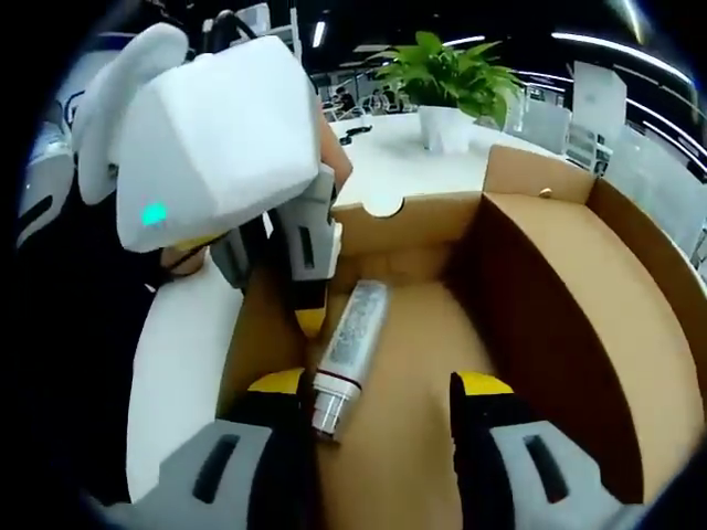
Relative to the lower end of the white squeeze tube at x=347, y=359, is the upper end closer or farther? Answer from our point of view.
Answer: farther
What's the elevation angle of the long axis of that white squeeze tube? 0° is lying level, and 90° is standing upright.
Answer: 4 deg
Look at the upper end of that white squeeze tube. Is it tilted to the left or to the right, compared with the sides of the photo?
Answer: right
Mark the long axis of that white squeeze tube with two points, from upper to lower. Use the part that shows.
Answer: x=374, y=280 and x=320, y=437
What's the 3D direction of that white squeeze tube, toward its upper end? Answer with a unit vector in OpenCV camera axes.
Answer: (0.31, -0.72, 0.63)
